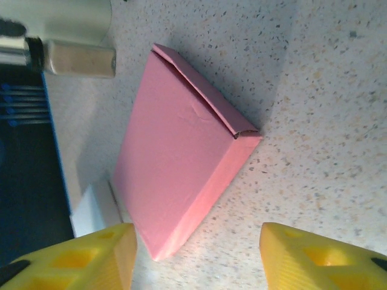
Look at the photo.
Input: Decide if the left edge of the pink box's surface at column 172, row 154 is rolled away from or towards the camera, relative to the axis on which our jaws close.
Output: Away from the camera
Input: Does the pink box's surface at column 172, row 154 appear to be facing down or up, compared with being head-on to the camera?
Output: Down
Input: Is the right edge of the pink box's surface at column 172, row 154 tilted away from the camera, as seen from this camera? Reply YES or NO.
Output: NO
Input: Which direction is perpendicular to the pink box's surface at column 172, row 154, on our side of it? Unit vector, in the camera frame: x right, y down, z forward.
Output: [-0.74, 0.11, -0.67]
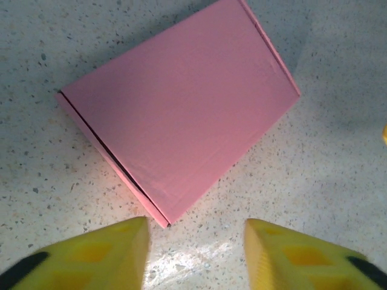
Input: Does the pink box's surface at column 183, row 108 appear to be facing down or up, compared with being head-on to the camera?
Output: Up
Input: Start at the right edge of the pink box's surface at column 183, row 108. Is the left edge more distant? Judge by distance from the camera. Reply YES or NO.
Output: NO
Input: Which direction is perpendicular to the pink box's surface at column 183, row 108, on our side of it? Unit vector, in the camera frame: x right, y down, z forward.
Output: [0.39, -0.11, -0.91]
